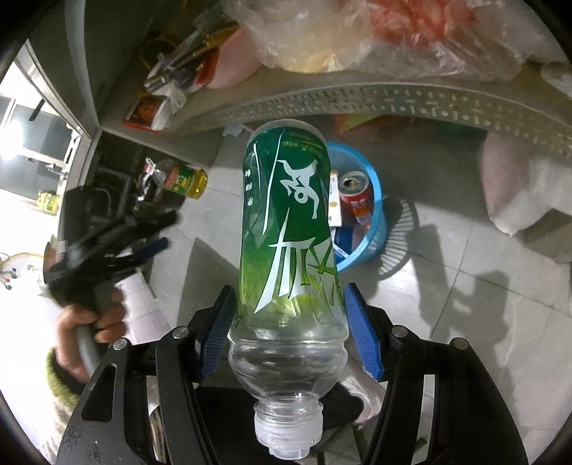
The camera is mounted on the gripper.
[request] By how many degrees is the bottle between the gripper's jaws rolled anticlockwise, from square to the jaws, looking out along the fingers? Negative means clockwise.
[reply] 2
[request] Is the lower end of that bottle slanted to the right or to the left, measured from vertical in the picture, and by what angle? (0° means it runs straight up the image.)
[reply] 1 degree to the right.
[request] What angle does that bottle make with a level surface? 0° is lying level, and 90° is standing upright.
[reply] 5 degrees.
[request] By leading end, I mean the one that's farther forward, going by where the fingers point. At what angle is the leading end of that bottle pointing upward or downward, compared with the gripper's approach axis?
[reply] 57 degrees upward.
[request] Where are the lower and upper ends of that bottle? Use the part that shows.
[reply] <293, 459> and <284, 119>
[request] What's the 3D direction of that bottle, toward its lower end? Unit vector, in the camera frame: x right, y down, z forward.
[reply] [0.02, 0.94, -0.33]
